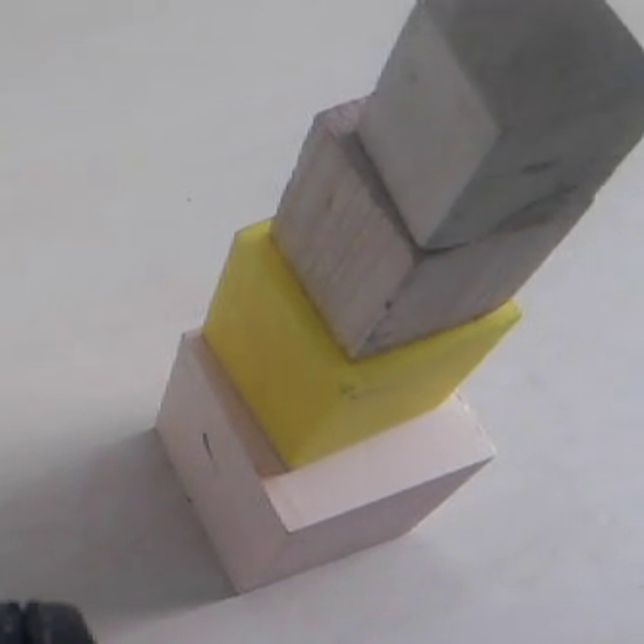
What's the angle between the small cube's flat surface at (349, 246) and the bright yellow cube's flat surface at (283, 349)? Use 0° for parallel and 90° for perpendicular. 3 deg.
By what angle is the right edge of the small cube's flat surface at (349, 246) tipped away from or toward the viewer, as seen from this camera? Toward the viewer by 53 deg.
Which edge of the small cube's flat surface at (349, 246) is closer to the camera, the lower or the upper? The upper edge.
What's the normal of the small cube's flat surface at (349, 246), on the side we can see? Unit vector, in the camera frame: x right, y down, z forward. [-0.77, 0.34, -0.53]
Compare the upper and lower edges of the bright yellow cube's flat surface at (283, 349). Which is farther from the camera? The lower edge.
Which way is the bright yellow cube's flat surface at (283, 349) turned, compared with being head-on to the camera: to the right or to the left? To the left.
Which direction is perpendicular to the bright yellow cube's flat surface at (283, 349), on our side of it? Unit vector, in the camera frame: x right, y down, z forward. [-0.80, 0.34, -0.49]
